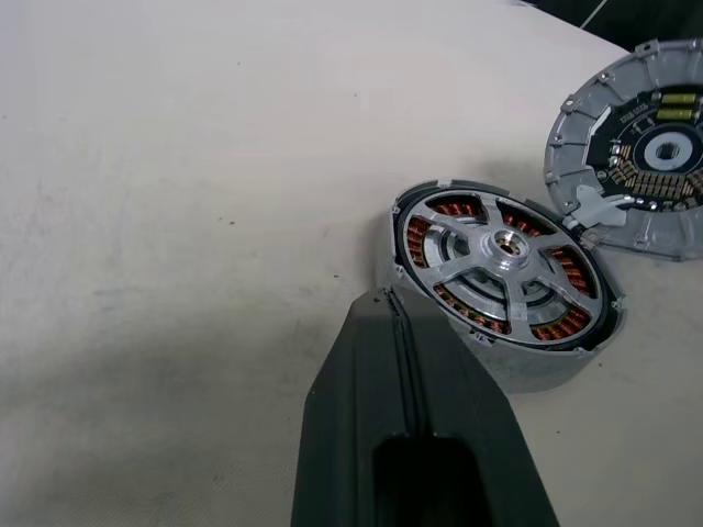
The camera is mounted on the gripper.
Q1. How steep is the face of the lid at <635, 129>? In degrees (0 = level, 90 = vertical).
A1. 68°

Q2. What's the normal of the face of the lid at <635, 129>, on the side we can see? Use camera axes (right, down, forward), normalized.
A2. x=-0.51, y=0.14, z=-0.85

